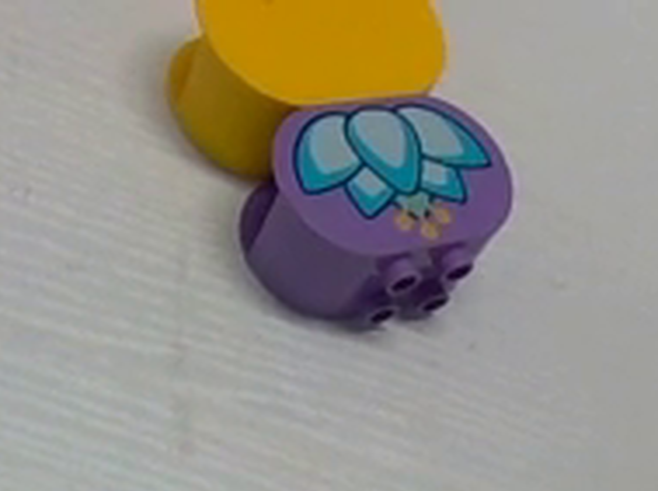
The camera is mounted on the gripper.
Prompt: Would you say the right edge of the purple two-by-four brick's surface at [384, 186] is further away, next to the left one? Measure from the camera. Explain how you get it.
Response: Normal (right, down, forward): (0.32, -0.49, -0.81)
Result: yes

